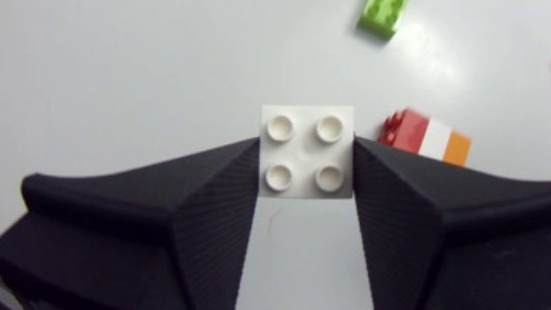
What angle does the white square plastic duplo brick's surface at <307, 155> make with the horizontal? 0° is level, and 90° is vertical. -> 13 degrees
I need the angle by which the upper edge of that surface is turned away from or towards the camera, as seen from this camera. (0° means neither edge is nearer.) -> towards by 6 degrees
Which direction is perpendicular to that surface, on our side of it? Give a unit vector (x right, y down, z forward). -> (-0.10, 0.10, -0.99)
